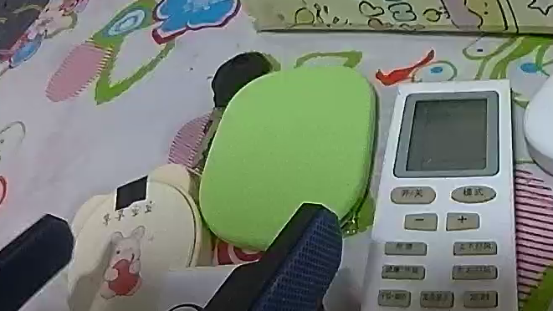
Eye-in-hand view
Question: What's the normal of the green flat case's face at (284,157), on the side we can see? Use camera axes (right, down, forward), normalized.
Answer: [-0.36, -0.62, -0.70]

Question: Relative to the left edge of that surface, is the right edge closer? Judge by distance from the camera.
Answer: yes

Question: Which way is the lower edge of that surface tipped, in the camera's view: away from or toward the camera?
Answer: toward

